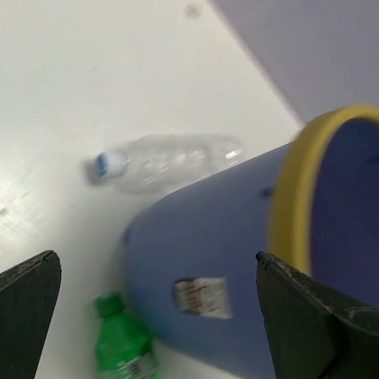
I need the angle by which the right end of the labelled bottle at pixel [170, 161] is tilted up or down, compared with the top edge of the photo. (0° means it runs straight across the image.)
Up by 9 degrees.

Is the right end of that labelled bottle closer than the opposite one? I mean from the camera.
Nope.

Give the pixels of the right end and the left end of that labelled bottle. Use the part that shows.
[244, 150] and [96, 173]

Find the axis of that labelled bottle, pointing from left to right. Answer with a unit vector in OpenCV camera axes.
[0.77, -0.17, 0.62]

